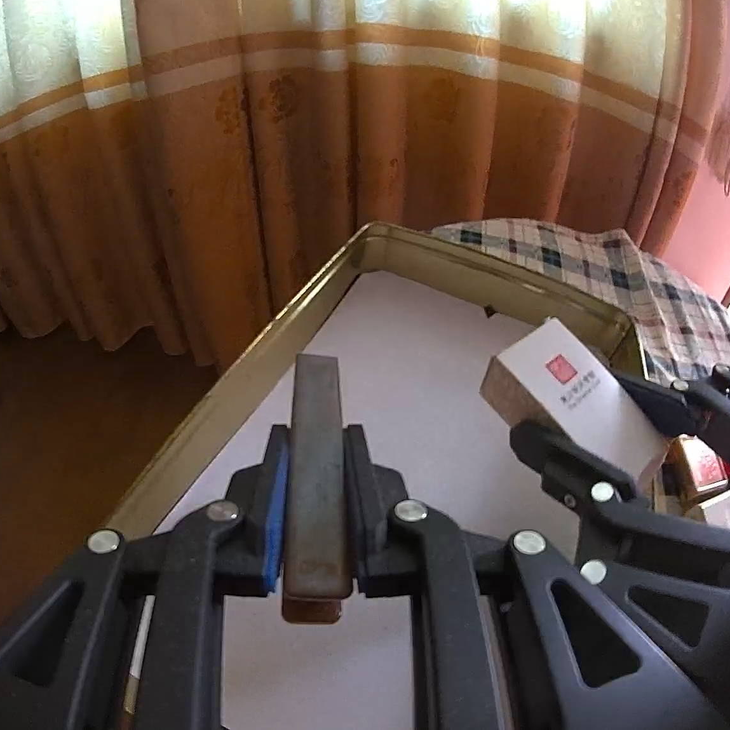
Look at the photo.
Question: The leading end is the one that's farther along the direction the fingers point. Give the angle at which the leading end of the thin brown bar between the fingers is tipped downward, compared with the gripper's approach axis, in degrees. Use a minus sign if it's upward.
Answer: -21

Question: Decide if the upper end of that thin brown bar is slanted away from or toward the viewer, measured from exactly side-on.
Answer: Away.

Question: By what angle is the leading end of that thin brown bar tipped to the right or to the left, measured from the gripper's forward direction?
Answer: 0 degrees.

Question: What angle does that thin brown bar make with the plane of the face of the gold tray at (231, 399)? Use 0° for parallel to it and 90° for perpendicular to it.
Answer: 29 degrees.

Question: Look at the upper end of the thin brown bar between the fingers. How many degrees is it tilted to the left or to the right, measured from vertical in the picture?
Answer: 1 degree left.

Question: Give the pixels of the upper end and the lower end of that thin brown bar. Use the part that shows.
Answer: (315, 354) and (318, 624)

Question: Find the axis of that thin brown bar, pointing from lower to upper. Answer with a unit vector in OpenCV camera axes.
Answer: (-0.11, -0.64, 0.76)

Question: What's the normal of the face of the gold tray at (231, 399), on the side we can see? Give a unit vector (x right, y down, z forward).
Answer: (0.91, 0.35, -0.20)

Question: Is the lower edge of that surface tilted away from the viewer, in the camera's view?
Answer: Yes.

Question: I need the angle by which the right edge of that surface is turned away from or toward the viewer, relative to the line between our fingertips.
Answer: 61 degrees away.

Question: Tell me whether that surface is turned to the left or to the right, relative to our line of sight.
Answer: Right.

